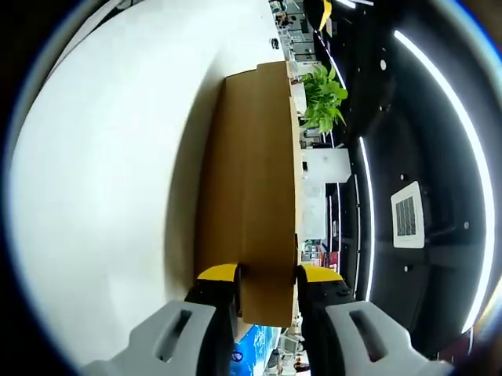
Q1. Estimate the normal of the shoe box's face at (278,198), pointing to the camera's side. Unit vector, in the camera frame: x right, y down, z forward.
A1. (-0.43, -0.26, -0.86)

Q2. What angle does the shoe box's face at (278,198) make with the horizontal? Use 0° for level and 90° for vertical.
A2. 85 degrees

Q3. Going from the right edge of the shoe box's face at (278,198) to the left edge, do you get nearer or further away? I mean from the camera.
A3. Further away

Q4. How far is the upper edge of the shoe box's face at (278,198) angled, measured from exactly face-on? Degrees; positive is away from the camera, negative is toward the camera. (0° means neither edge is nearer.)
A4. 12

